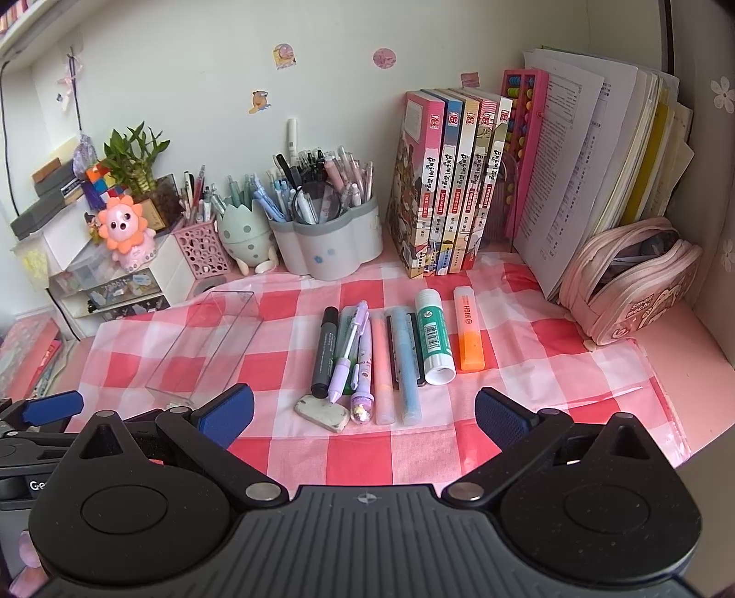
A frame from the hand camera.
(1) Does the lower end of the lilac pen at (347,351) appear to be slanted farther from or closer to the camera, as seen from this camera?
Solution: Closer.
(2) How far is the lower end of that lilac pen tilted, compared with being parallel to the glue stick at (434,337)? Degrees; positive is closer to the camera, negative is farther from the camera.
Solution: 4
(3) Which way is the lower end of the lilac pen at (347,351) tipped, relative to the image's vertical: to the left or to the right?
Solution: Left.
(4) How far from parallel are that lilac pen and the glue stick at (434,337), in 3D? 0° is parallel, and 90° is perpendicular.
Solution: 14 degrees.
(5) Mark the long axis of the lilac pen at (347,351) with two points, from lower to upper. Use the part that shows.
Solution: (329,402) and (366,301)
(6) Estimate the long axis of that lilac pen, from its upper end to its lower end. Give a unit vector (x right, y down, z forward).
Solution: x=-0.21, y=0.57, z=-0.80
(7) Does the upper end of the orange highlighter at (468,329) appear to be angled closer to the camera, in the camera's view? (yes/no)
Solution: No.
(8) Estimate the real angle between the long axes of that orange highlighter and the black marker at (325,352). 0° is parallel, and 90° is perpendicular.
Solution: 9 degrees.
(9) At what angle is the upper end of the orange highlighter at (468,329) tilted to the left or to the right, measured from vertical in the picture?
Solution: 6 degrees left.
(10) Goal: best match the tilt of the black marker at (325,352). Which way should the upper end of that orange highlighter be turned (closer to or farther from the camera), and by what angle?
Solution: Turn it 5 degrees farther from the camera.
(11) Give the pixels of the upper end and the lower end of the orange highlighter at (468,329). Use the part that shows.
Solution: (463,286) and (472,371)
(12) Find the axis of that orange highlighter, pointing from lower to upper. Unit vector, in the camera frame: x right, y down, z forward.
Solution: x=0.12, y=-0.67, z=0.73
